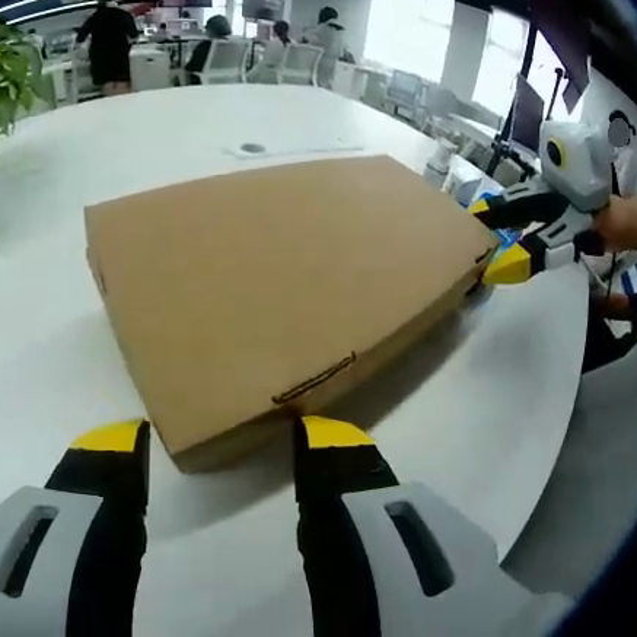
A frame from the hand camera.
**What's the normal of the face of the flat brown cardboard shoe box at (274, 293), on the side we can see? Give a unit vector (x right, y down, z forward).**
x=0.29, y=-0.59, z=-0.75

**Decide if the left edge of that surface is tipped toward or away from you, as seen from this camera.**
Toward me

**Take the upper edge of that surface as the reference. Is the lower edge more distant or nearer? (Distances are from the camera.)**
Nearer

